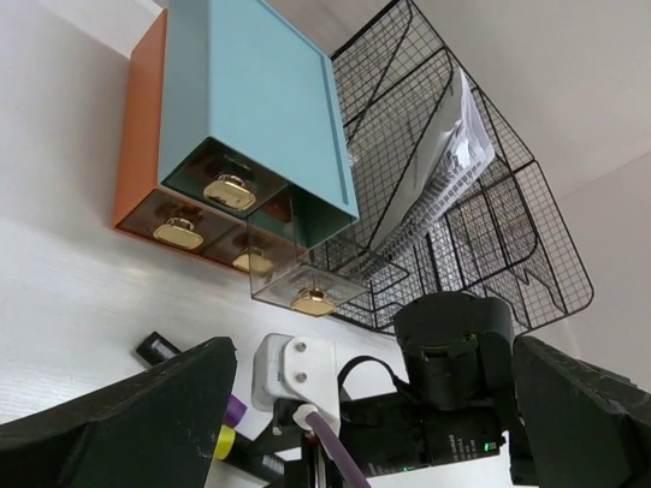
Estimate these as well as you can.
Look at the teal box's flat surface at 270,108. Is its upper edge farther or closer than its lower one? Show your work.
Normal (right, down, forward): [0.71, -0.45, -0.54]
Result: Farther
